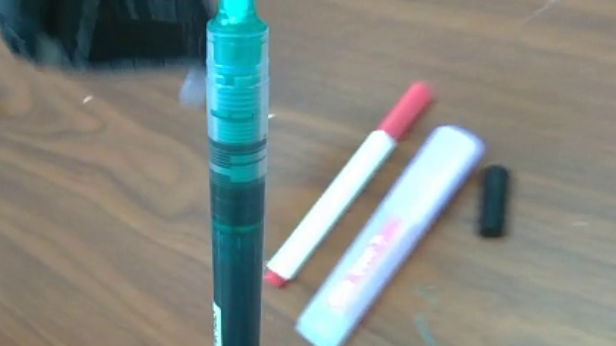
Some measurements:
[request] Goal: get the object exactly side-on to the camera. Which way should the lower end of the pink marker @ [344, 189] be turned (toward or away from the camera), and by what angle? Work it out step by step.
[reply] Ends: lower [269, 283]; upper [427, 85]
Axis, upper to lower (right, down, forward): x=-0.62, y=0.78, z=-0.10
Result: turn it away from the camera by 7°
